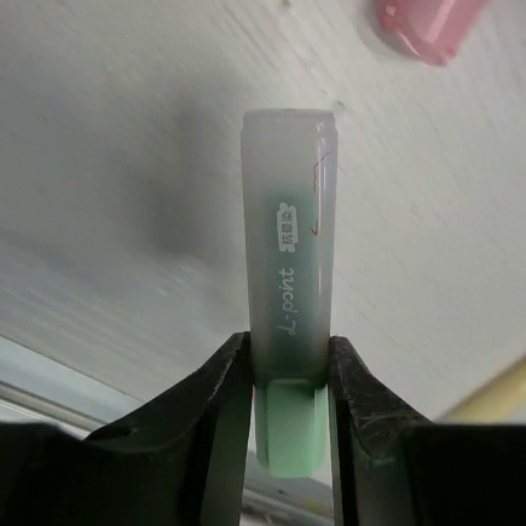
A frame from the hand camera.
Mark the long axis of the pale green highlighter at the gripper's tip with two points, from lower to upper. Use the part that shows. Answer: (289, 477) and (287, 109)
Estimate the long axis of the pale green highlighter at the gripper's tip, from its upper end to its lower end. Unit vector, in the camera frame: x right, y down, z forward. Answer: (0.03, 0.91, 0.40)
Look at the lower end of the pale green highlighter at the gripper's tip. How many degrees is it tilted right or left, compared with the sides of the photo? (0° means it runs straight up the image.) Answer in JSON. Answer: {"direction": "none", "degrees": 0}
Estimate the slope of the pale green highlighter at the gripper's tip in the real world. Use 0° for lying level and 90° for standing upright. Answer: 7 degrees.
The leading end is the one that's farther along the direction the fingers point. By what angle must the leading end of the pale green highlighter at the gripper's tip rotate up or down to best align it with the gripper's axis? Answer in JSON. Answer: {"turn": "down", "degrees": 66}
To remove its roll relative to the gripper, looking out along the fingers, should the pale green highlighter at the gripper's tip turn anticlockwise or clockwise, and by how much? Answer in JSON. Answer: {"turn": "anticlockwise", "degrees": 1}
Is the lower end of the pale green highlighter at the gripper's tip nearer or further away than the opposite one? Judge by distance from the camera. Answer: Further away.
